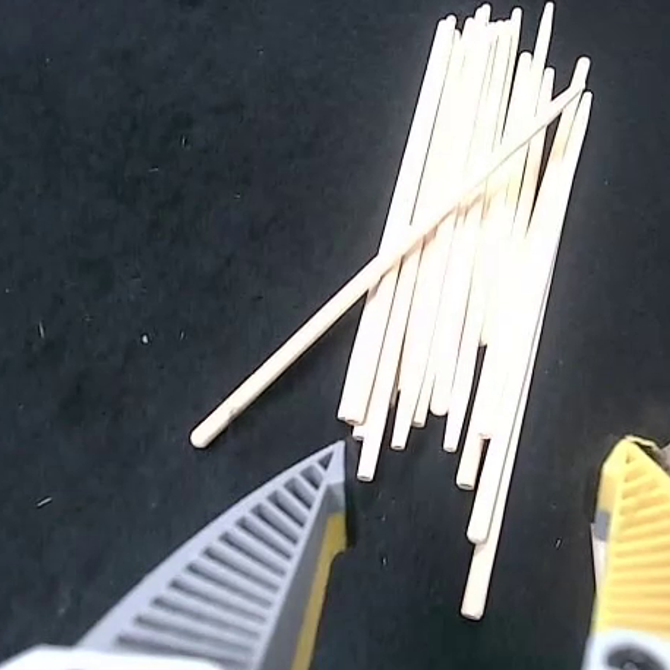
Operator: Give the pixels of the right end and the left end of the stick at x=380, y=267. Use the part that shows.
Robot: x=579, y=84 and x=189, y=441
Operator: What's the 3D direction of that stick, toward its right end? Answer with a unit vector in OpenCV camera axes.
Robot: (0.69, -0.65, 0.33)
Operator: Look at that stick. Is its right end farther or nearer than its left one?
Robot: farther
